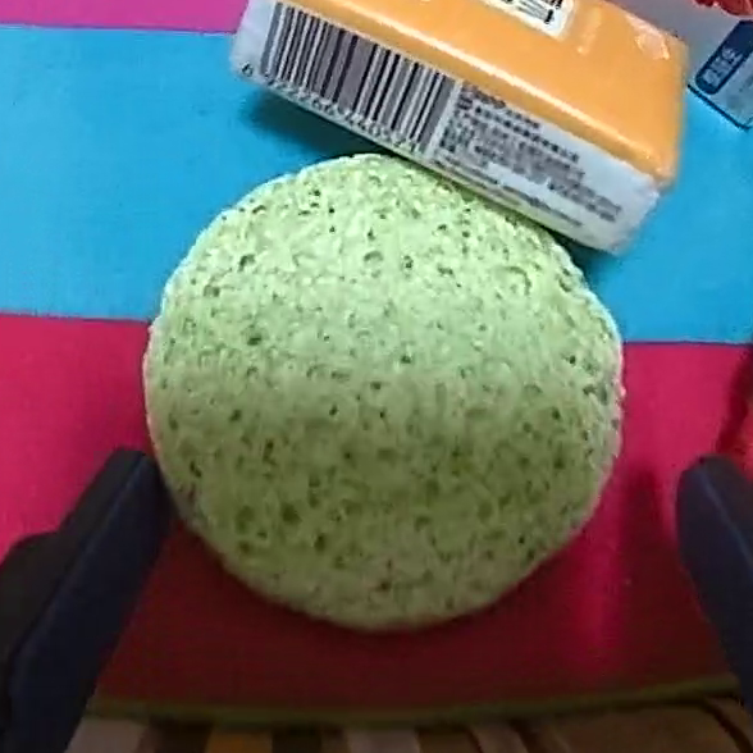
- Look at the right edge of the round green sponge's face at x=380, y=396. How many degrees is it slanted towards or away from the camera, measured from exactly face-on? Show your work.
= Normal (right, down, forward): (0.11, -0.22, -0.97)
Result: 7° away
